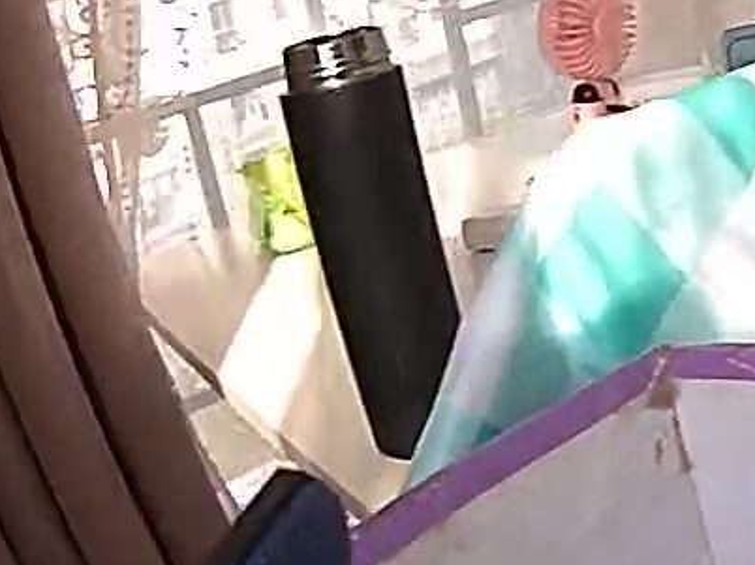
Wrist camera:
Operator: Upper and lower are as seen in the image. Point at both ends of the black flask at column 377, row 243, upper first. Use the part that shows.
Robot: column 341, row 30 and column 424, row 453
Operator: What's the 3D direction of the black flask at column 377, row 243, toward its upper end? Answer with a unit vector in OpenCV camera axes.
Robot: x=-0.19, y=-0.94, z=-0.28
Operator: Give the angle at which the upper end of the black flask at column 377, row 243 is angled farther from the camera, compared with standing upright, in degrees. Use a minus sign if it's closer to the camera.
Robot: 3
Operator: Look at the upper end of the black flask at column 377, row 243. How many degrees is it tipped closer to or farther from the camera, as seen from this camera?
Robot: 15 deg closer to the camera.
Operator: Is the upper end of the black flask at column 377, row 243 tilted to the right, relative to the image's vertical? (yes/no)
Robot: No.
